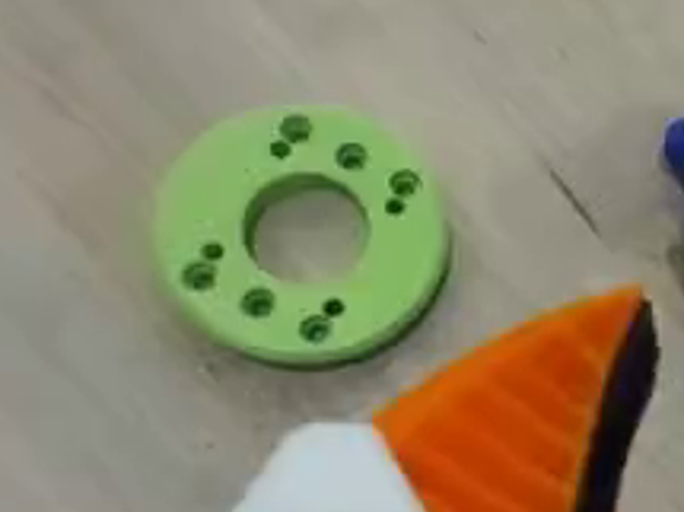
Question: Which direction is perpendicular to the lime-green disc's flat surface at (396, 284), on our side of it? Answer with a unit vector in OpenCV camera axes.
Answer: x=-0.02, y=-0.23, z=-0.97

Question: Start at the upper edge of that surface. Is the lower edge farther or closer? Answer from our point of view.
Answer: Closer.

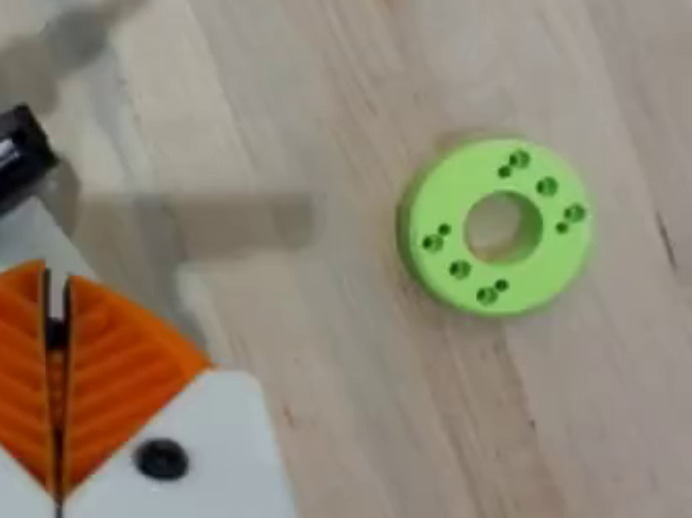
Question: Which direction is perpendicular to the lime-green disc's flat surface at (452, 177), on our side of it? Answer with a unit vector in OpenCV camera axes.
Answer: x=0.30, y=0.08, z=-0.95

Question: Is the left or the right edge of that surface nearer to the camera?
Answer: Left.

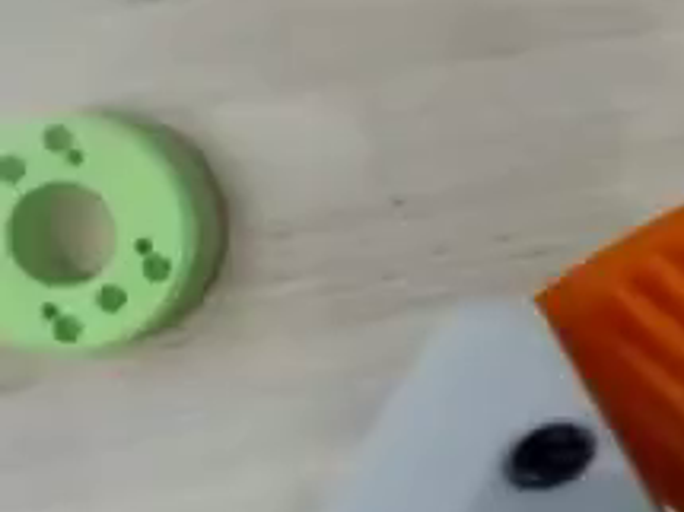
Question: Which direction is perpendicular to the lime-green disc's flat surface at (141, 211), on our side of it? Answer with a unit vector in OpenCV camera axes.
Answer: x=-0.45, y=0.08, z=-0.89

